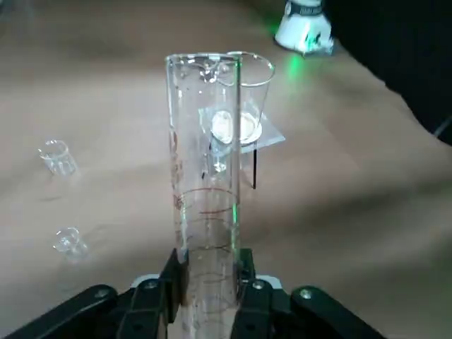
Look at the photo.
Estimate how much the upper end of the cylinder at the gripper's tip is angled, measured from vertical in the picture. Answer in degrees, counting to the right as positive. -3
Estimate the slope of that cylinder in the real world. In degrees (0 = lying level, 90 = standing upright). 52°
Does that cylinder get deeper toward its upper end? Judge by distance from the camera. no
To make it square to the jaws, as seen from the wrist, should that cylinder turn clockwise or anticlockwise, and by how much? turn it 1° clockwise
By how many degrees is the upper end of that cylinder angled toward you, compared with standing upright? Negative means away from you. -37
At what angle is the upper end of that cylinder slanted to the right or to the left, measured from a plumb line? 10° left
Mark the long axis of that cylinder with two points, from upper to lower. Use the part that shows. x=200, y=54 and x=213, y=338
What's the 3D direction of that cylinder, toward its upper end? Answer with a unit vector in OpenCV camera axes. (-0.03, -0.97, -0.22)
